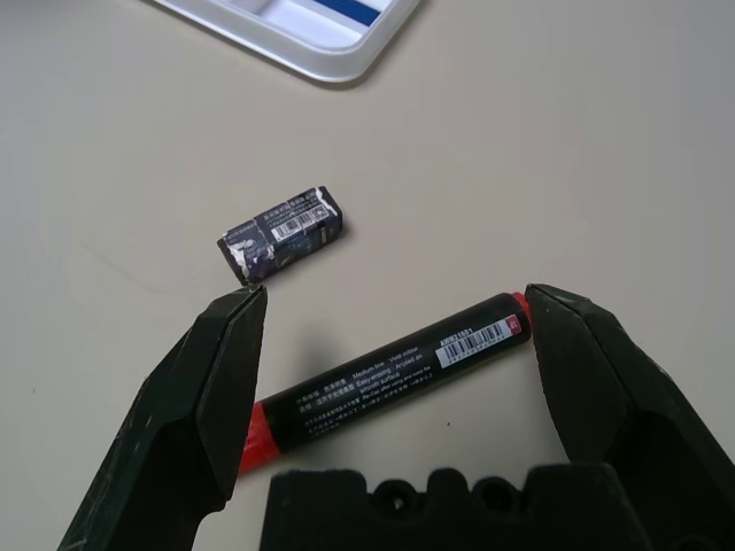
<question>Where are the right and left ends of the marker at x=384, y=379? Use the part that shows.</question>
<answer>x=532, y=312 and x=230, y=447</answer>
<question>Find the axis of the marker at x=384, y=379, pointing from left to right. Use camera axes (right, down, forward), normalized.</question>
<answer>(0.91, -0.37, 0.18)</answer>
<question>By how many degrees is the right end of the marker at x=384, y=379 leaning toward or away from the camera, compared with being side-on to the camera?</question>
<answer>Away by 8 degrees</answer>
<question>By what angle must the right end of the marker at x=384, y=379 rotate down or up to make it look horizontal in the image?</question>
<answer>Turn it down by 24 degrees</answer>
